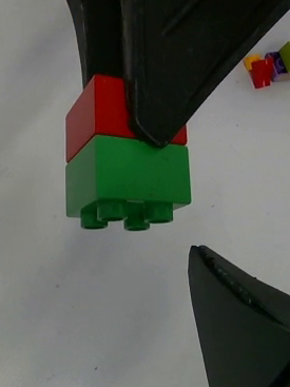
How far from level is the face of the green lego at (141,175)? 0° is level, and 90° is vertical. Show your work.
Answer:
Normal (right, down, forward): x=0.40, y=-0.19, z=-0.89
Up: x=0.36, y=-0.28, z=-0.89
Result: 6°.
